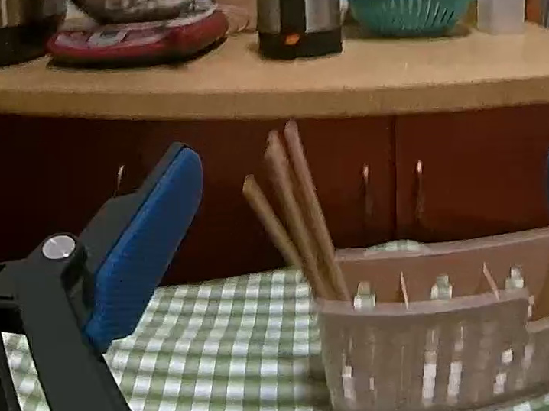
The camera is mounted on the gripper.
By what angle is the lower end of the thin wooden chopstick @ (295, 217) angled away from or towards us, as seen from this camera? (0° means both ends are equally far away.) 31° away
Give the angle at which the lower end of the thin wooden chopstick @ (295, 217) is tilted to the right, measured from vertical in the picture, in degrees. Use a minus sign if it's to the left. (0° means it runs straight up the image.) 18
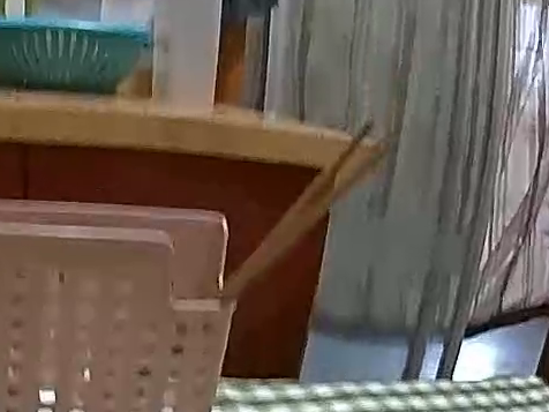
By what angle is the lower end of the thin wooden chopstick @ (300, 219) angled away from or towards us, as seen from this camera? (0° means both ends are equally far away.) 16° away
